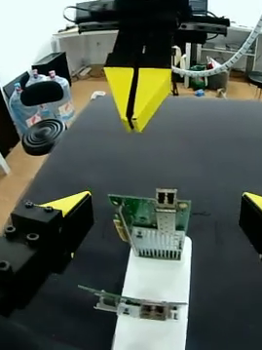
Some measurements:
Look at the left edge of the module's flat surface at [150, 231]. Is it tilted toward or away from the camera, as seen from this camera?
away

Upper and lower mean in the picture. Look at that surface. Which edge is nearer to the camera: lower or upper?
upper

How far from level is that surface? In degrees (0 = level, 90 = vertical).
86°

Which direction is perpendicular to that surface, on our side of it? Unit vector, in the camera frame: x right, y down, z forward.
[-0.23, 0.70, -0.68]

